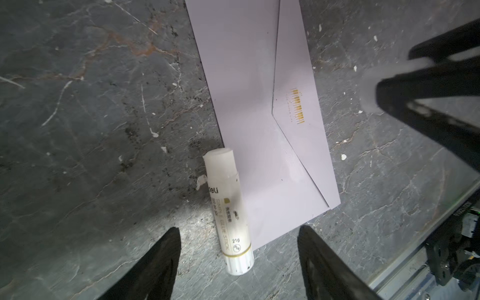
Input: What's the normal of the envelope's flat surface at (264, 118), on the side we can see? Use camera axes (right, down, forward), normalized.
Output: x=0.31, y=0.06, z=-0.95
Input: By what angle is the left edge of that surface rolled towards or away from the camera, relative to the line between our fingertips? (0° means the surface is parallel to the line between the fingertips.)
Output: Towards the camera by 17 deg
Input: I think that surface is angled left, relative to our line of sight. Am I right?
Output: No
